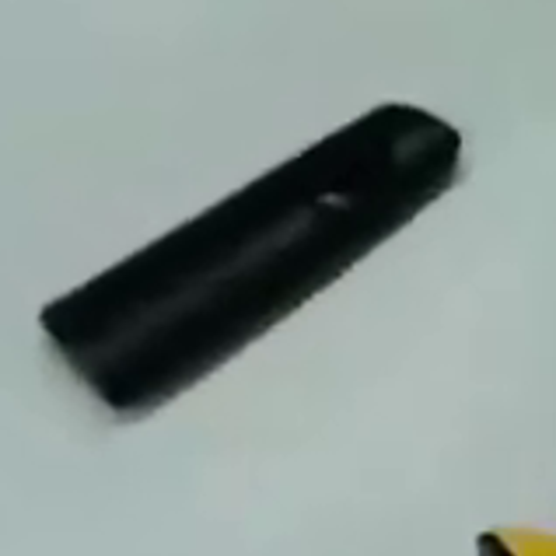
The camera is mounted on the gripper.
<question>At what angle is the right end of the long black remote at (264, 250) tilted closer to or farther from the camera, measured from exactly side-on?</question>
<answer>farther from the camera by 33 degrees</answer>
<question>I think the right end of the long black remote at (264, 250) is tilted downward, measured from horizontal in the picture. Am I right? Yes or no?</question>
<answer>no</answer>
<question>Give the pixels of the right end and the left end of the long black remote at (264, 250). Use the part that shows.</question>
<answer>(449, 122) and (74, 373)</answer>
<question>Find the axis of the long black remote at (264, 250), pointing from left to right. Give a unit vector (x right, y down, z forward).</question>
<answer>x=0.71, y=-0.50, z=0.50</answer>
